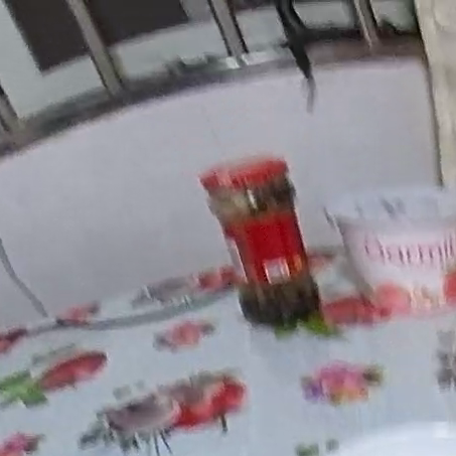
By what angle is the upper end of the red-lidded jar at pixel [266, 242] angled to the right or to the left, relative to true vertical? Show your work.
Ends: upper [242, 159]; lower [288, 326]
Axis, lower to upper (right, down, forward): [-0.25, -0.92, -0.29]
Up: [-0.26, -0.93, -0.26]
Result: right by 1 degree
